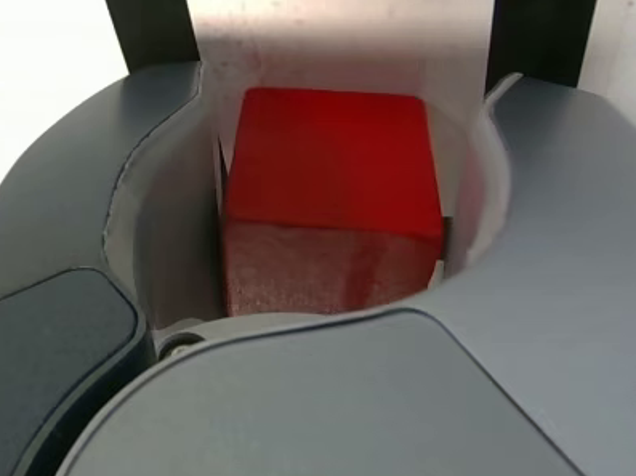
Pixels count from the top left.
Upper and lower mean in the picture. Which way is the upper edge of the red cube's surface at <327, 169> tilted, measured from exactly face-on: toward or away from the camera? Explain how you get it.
Normal (right, down, forward): x=0.05, y=-0.58, z=-0.81
Result: away
